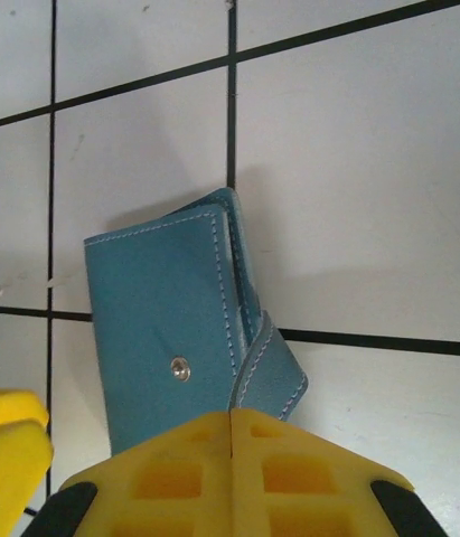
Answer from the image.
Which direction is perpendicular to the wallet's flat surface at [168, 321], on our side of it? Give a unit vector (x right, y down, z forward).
x=-0.57, y=0.05, z=-0.82

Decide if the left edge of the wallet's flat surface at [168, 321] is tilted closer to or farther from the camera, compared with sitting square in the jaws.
farther from the camera

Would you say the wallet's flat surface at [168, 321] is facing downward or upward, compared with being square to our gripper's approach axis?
upward

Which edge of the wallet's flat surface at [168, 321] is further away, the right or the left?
the left edge

